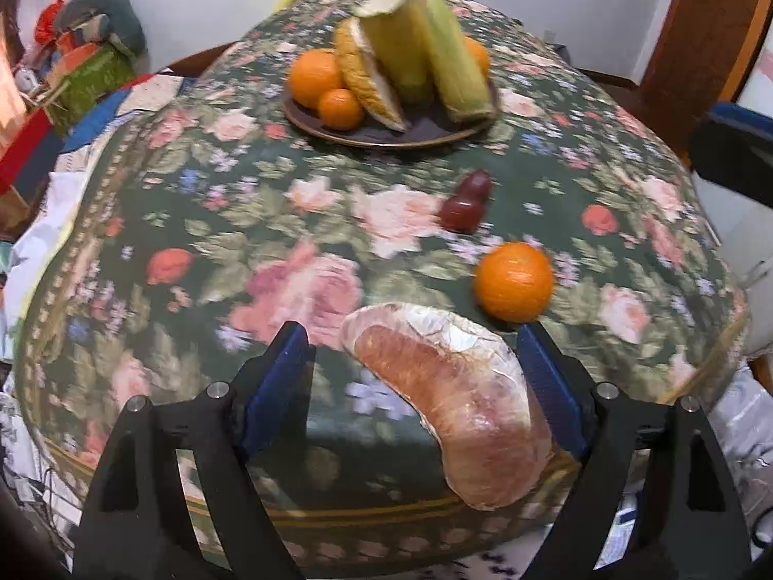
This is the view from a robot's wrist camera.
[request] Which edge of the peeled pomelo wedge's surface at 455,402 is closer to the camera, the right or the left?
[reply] the right edge
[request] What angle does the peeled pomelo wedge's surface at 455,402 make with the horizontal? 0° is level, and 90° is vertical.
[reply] 31 degrees
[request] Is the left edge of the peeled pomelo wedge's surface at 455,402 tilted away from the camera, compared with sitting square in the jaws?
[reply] yes
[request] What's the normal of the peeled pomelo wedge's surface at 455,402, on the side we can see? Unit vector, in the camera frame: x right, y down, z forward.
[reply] [-0.45, -0.18, -0.88]
